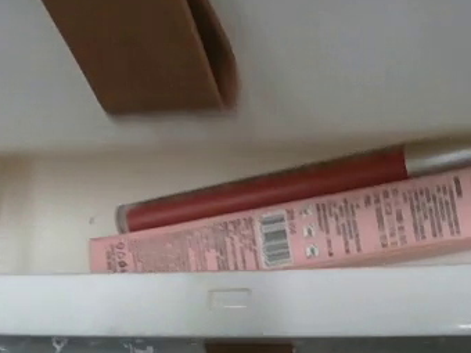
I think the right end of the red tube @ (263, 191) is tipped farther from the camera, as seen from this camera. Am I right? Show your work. Ends: right (406, 161); left (117, 221)
Axis, left to right (right, down, forward): x=0.94, y=-0.21, z=-0.27
Result: no
